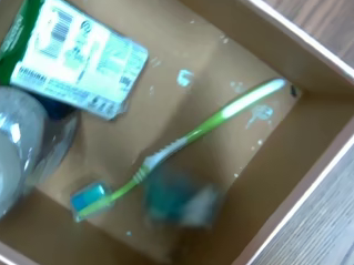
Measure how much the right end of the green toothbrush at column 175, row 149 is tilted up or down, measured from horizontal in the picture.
36° up
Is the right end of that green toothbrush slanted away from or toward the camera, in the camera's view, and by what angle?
7° toward
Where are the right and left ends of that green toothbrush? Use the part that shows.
column 280, row 73 and column 78, row 220
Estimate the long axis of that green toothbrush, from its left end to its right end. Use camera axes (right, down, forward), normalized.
(0.80, -0.59, -0.08)
